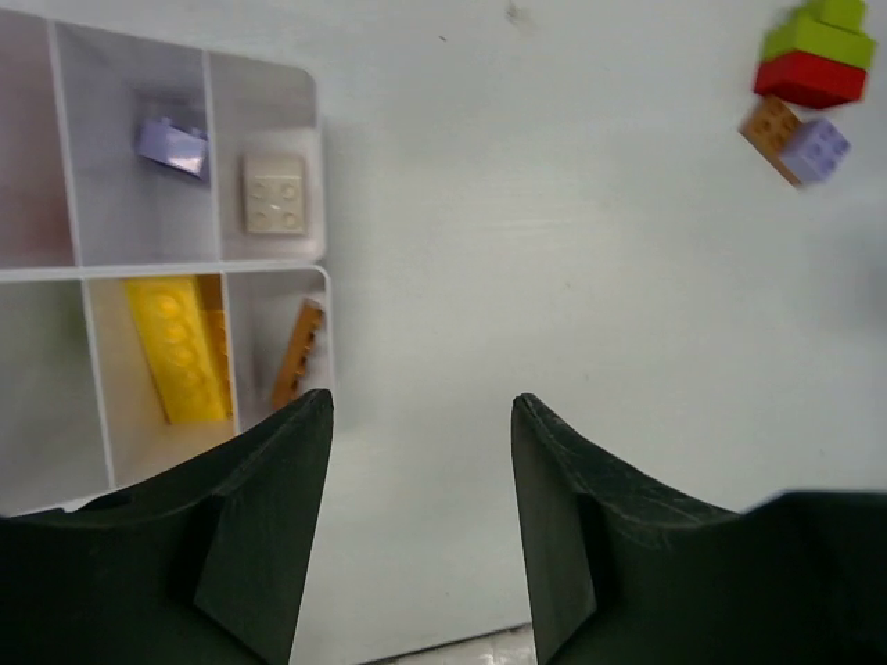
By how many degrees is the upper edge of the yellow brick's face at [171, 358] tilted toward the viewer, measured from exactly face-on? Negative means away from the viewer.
38
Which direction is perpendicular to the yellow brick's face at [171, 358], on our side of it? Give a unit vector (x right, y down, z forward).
x=0.27, y=0.58, z=-0.77
